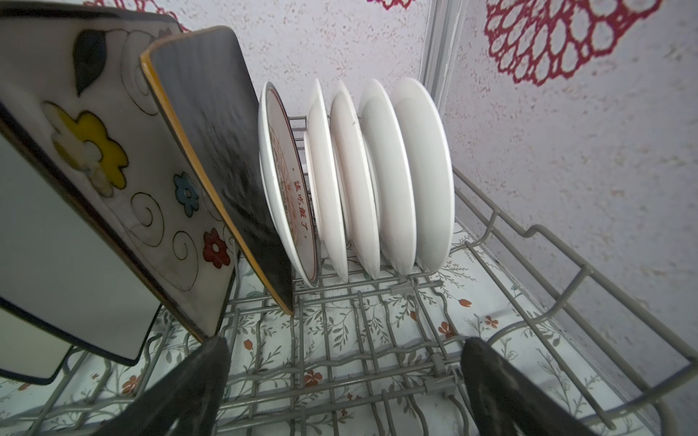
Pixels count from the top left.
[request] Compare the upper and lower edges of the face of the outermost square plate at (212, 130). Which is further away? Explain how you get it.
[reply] Normal (right, down, forward): (0.97, -0.24, 0.05)
Result: The upper edge.
